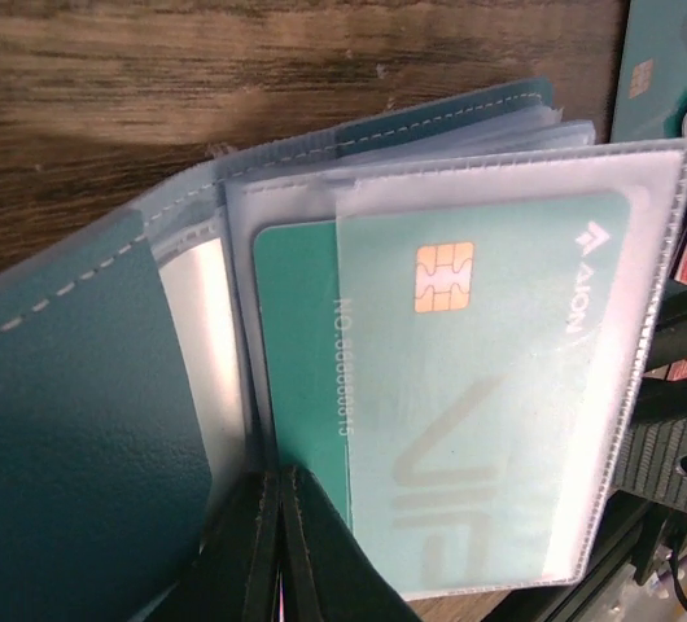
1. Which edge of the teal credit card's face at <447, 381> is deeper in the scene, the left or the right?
right
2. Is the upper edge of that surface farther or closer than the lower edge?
closer
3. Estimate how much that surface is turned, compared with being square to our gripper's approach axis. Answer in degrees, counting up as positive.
-2
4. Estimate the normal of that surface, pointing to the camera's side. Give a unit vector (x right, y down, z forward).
x=0.17, y=0.44, z=-0.88
